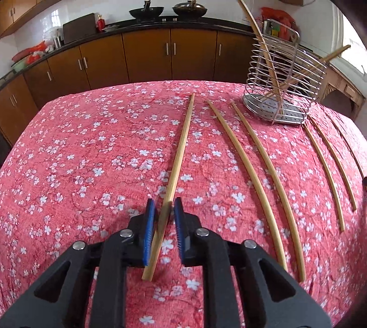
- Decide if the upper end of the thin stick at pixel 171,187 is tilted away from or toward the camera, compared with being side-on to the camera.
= away from the camera
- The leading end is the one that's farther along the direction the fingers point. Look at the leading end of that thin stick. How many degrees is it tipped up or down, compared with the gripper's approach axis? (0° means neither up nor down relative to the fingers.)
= up by 38°
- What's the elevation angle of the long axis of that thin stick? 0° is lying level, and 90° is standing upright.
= 1°
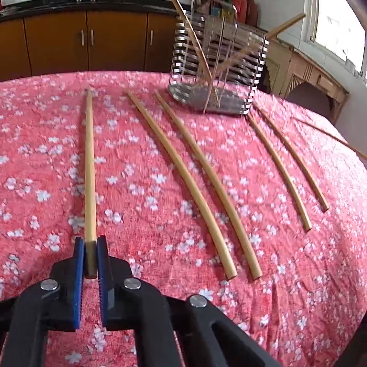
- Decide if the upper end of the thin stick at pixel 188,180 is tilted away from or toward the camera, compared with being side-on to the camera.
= away from the camera
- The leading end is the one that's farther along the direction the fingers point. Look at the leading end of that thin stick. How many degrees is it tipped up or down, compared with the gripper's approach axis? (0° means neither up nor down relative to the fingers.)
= up by 34°
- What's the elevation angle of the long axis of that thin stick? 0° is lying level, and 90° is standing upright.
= 0°
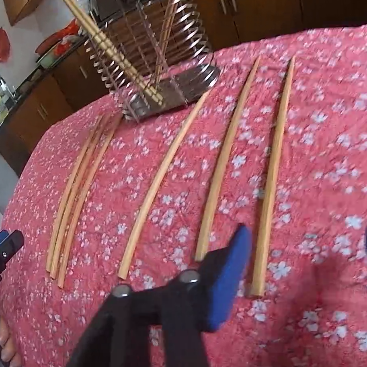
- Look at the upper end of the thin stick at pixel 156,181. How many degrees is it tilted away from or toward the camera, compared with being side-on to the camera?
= away from the camera by 29°
